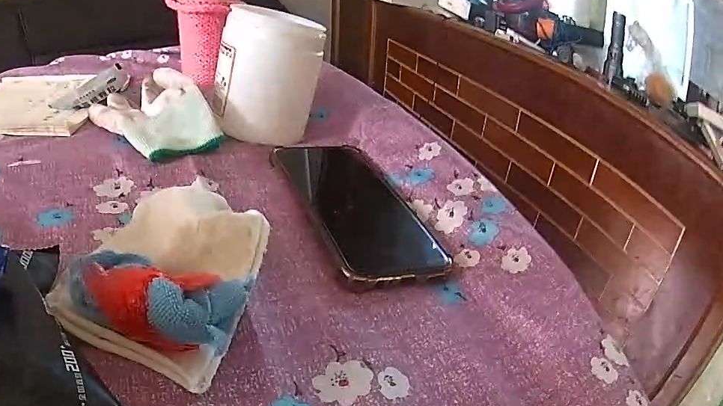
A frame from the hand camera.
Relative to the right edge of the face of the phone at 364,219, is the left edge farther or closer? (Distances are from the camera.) closer
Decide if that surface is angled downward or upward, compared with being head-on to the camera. up
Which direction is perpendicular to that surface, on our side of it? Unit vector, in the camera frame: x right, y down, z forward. [0.19, -0.85, -0.49]
